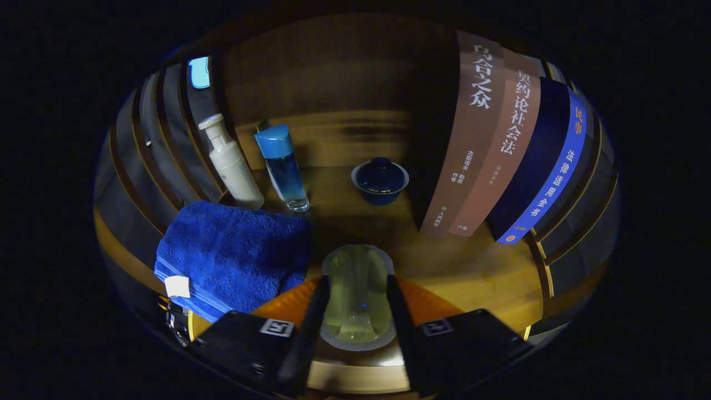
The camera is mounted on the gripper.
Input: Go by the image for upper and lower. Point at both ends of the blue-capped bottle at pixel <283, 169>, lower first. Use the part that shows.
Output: <302, 212> and <269, 126>
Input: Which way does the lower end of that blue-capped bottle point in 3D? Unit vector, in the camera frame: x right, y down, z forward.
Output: x=0.04, y=0.68, z=0.73
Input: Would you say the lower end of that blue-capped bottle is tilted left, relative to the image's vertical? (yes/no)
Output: No
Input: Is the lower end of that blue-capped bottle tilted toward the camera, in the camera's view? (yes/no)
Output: No
